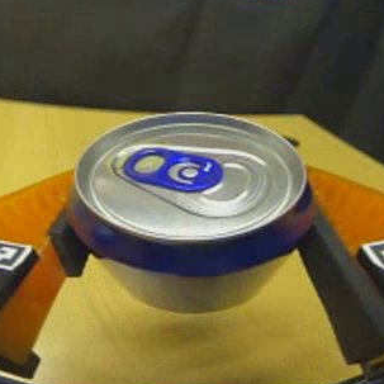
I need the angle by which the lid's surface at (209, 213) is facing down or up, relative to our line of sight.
Up by 31°.
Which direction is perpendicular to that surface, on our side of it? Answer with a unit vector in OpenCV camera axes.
x=-0.01, y=-0.57, z=-0.82
